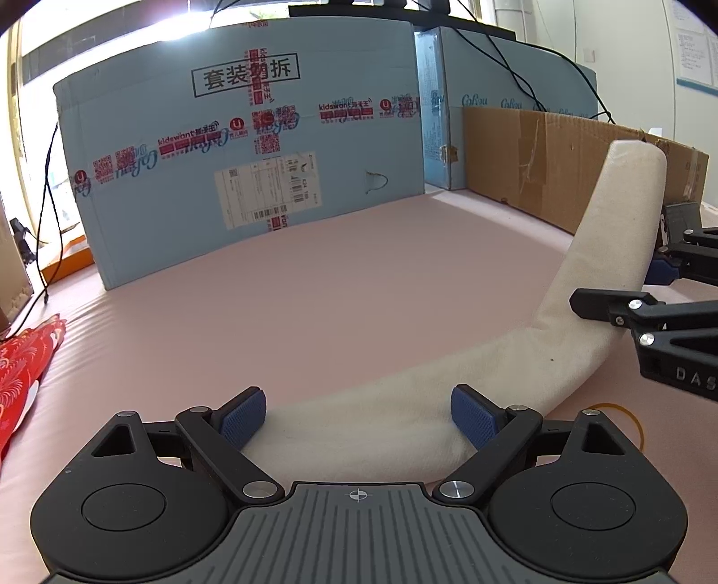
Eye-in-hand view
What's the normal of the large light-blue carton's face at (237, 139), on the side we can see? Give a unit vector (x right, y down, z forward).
(0.45, 0.39, -0.80)
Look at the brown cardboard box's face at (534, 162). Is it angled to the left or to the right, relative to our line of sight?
to the left
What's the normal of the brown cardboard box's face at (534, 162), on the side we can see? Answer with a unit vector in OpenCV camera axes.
(-0.94, 0.28, -0.21)
